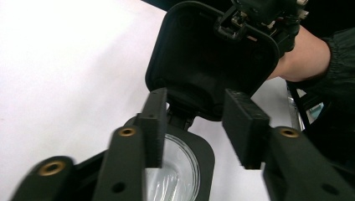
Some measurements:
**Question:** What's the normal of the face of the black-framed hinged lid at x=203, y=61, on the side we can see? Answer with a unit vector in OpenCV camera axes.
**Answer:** (-0.21, 0.56, -0.80)

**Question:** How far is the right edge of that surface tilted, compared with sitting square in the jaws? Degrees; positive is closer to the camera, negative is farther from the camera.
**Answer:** 12

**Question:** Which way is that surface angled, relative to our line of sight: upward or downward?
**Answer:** down

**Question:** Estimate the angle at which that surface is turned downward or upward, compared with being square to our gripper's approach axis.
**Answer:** down by 18°

